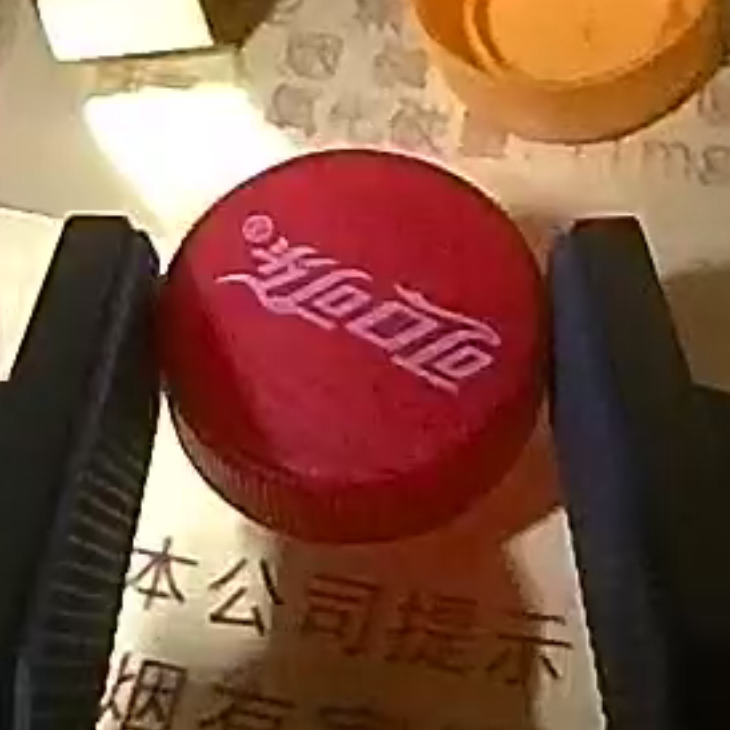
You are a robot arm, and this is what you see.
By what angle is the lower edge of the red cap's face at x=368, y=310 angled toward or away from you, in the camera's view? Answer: 26° toward
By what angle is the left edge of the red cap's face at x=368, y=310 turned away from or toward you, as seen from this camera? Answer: 1° away
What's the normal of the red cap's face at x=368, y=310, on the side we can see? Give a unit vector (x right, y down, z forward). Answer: (-0.01, -0.41, -0.91)
